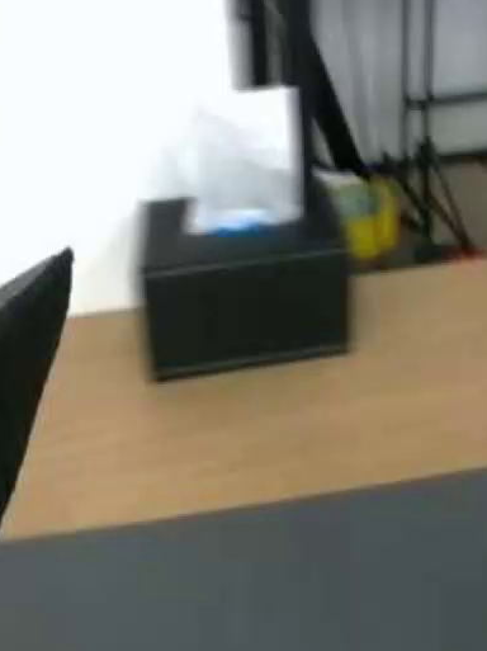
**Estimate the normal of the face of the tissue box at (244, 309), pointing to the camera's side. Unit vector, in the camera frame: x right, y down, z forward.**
(0.09, 0.52, -0.85)

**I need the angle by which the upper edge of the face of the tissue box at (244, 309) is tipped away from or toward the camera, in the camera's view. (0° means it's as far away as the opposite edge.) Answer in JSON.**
{"direction": "toward", "degrees": 30}

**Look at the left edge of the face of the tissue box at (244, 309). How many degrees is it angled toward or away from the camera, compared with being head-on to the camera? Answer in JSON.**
{"direction": "toward", "degrees": 6}

